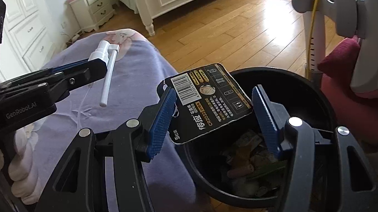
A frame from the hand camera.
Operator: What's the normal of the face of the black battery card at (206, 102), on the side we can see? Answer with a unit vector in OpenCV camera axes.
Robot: x=-0.11, y=-0.50, z=-0.86
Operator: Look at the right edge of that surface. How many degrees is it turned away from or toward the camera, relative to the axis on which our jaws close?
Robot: 0°
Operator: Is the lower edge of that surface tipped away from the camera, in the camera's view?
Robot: No
